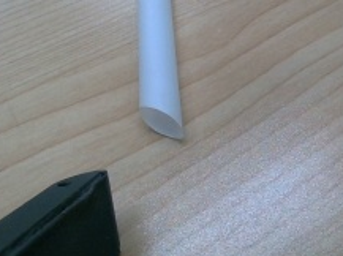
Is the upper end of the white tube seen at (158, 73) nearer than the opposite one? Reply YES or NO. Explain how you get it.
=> Ends: upper (153, 0); lower (162, 139)
Axis, lower to upper (right, down, forward): (-0.05, -0.82, 0.58)
Result: NO
